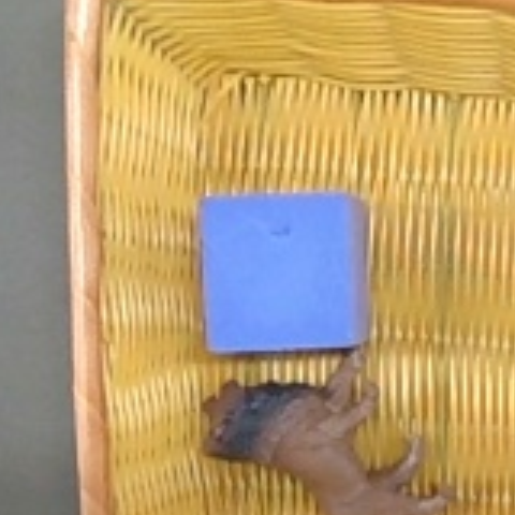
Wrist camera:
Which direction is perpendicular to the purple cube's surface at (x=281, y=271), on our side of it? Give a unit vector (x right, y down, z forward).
[-0.18, -0.05, -0.98]
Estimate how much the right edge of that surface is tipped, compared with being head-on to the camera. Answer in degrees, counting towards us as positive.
9
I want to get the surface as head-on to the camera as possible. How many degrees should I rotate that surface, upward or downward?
Turn it 3 degrees downward
